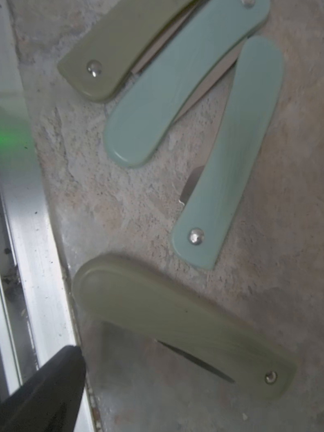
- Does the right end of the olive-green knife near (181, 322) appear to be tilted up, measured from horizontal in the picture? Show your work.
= Ends: right (292, 383); left (80, 266)
Result: no
